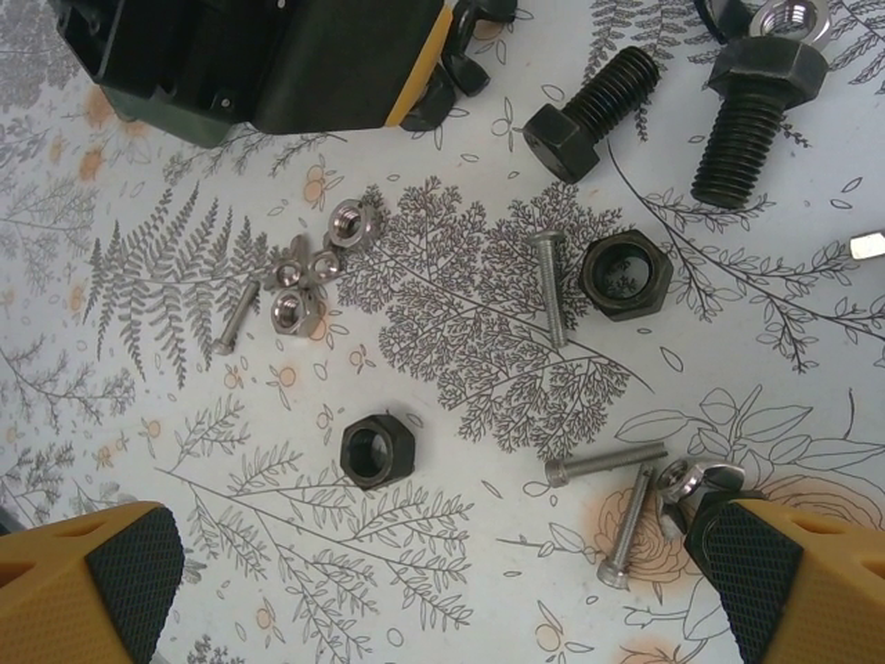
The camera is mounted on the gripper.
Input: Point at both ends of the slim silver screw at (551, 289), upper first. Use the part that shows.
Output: (543, 231) and (559, 347)
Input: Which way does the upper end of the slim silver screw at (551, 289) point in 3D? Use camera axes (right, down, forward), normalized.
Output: (-0.11, -0.99, 0.11)
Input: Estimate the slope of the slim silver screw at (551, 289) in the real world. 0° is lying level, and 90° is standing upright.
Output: 5 degrees.
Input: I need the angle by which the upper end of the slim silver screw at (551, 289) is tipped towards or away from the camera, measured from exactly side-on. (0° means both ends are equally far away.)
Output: Away from the camera by 9 degrees.
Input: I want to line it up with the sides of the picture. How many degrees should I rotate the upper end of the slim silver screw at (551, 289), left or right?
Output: Turn it right by 8 degrees.
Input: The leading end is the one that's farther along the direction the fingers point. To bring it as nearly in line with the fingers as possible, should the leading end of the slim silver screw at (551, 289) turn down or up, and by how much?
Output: Turn it down by 57 degrees.
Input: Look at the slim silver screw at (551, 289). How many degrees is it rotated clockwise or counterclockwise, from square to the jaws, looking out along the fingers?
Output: Counterclockwise by 7 degrees.
